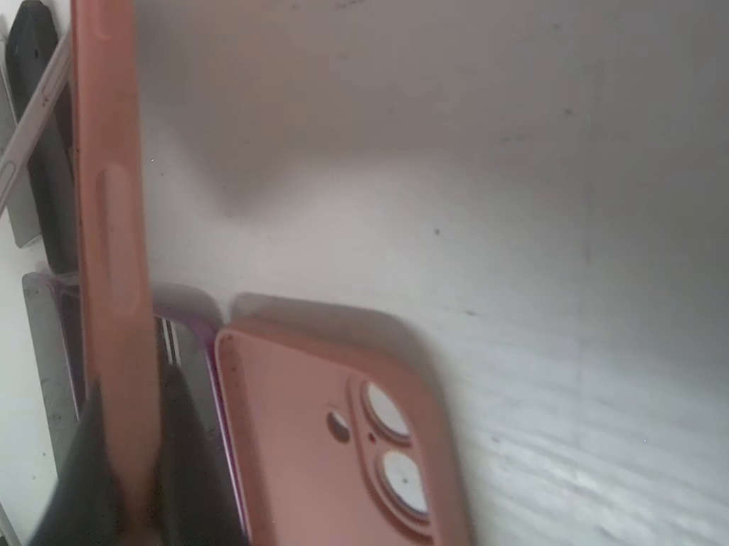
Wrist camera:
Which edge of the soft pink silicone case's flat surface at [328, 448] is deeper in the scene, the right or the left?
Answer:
the left edge
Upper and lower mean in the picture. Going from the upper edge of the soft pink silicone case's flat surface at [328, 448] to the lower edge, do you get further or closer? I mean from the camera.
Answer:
further
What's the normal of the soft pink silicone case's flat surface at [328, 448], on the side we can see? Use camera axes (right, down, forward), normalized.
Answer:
[-0.51, 0.30, -0.80]
